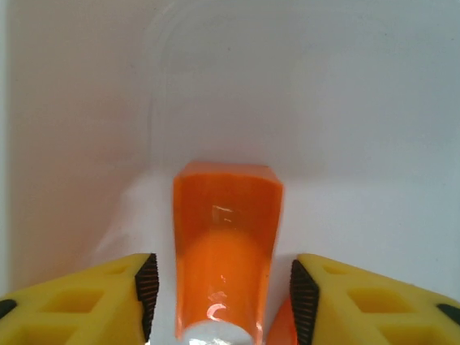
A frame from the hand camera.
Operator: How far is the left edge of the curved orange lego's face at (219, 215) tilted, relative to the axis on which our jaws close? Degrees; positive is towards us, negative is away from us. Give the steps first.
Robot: Normal (right, down, forward): [0.04, 0.33, -0.94]
Line between the fingertips: [1.00, -0.02, 0.00]
Result: 2
